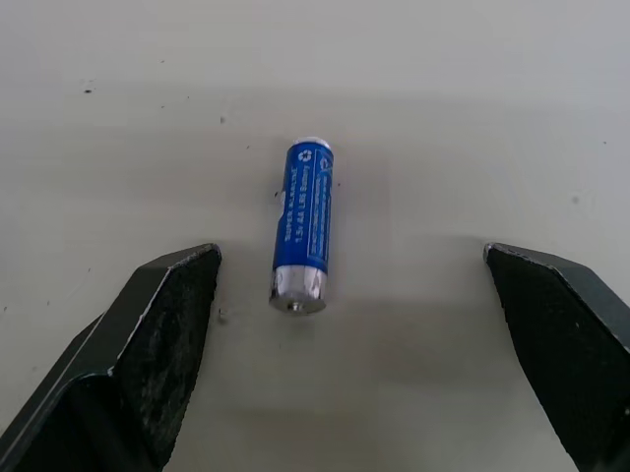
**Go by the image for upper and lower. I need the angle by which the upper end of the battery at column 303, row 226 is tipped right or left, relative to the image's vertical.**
4° right

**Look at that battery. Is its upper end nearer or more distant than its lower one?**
more distant

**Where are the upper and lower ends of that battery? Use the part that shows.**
column 309, row 138 and column 296, row 314

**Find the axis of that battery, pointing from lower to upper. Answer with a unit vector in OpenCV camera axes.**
[0.05, -0.87, 0.50]

